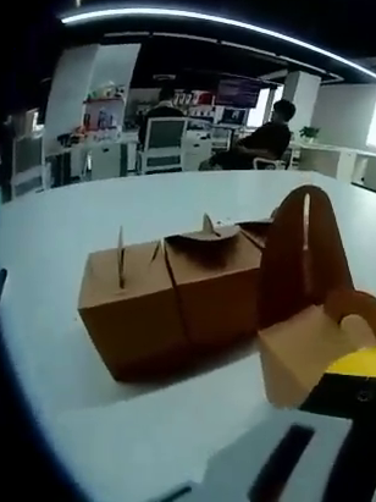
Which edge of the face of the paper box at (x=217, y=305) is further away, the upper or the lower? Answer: The lower edge.
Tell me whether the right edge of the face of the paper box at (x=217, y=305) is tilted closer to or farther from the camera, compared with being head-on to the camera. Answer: Farther from the camera.
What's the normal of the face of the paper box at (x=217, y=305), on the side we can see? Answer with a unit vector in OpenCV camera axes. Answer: x=0.22, y=0.40, z=-0.89
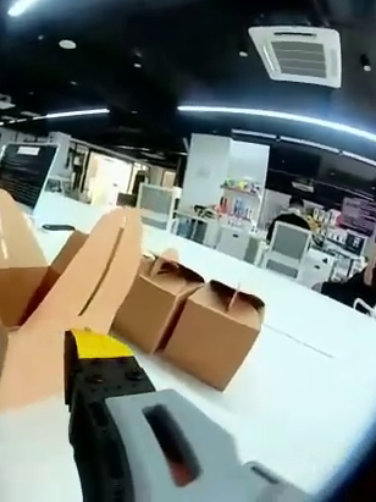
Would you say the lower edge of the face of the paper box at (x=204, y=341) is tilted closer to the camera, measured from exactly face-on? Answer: No.
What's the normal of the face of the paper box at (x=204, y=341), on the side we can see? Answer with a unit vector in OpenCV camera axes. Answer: x=-0.30, y=0.09, z=-0.95
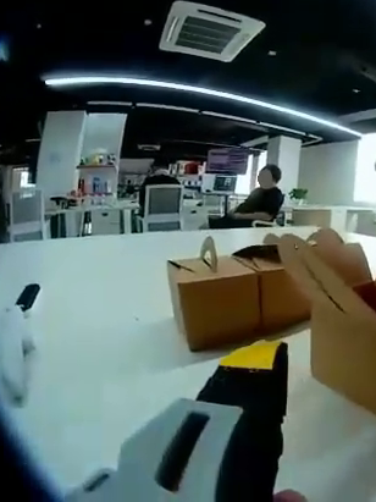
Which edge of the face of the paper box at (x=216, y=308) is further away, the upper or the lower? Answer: The lower edge.
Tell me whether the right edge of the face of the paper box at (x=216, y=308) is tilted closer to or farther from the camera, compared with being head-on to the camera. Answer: Farther from the camera.
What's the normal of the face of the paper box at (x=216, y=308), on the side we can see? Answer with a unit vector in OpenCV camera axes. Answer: x=0.21, y=0.18, z=-0.96
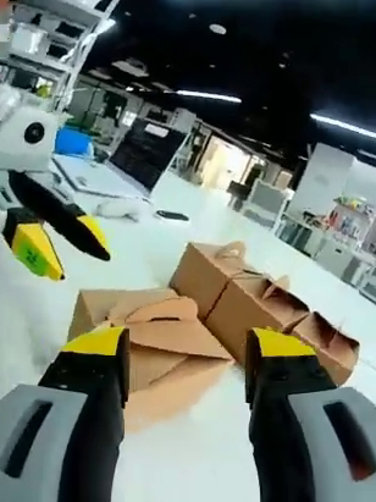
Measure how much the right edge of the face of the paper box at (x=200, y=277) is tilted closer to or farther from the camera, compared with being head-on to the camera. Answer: Closer to the camera by 43 deg.
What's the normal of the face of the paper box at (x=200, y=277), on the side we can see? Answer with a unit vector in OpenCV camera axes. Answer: x=-0.72, y=-0.09, z=-0.69
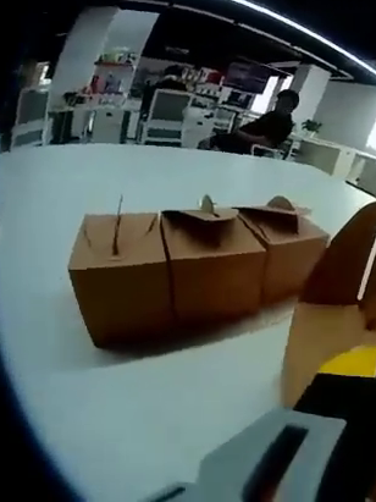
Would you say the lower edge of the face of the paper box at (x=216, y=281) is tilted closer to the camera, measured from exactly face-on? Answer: No.
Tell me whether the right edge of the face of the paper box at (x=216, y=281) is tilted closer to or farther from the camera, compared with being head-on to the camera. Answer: Farther from the camera.
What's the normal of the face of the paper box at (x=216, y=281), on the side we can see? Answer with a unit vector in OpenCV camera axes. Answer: x=0.23, y=0.50, z=-0.84
